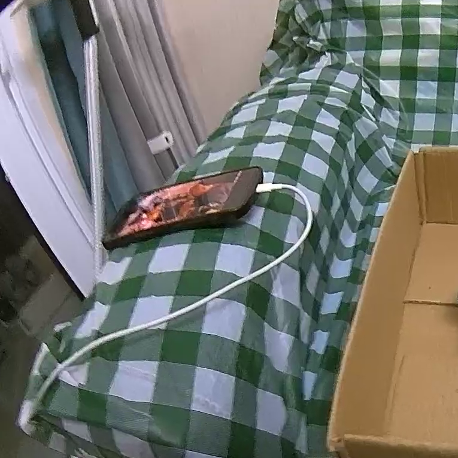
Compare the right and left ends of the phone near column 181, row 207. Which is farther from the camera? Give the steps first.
Ends: right column 264, row 187; left column 101, row 235
Axis, left to right (right, down, forward): x=0.93, y=-0.17, z=-0.32
Result: Left

